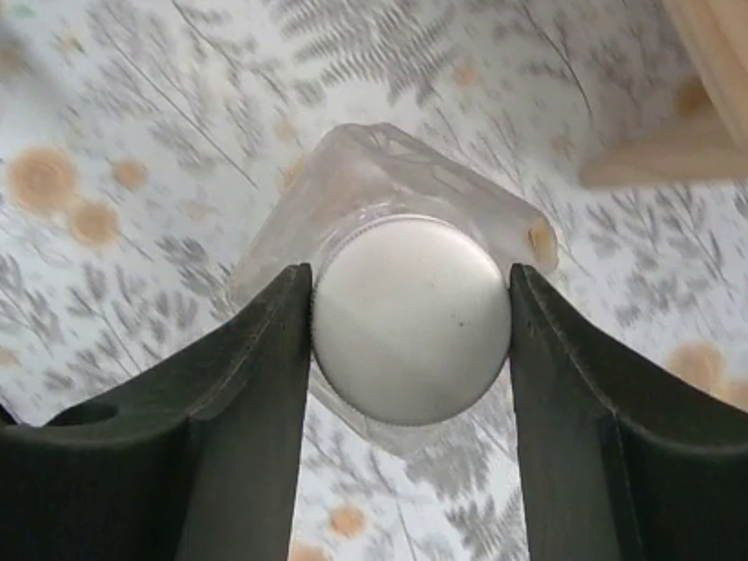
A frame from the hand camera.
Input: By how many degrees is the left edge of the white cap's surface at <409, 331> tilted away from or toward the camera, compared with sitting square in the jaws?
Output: 1° toward.
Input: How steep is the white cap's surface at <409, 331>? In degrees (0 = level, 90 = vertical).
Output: 5°.
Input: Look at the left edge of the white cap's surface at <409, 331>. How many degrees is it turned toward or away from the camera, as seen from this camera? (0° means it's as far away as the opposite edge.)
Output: 0°.
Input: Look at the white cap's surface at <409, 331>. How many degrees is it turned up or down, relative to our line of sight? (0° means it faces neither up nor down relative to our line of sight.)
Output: 11° down.
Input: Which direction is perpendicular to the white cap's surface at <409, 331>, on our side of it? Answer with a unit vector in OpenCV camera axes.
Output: [-0.06, 0.12, -0.99]
